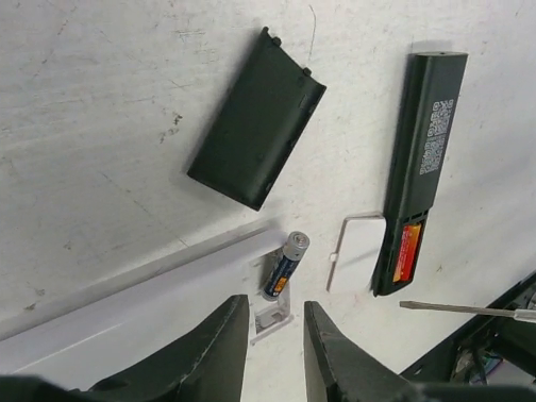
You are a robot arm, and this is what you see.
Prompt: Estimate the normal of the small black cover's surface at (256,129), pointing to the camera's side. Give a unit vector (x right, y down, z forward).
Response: (0.57, 0.27, -0.77)

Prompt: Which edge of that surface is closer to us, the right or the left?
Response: Left.

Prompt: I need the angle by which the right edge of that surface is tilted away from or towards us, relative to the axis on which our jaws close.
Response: 38° away.

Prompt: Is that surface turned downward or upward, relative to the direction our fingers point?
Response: Up.

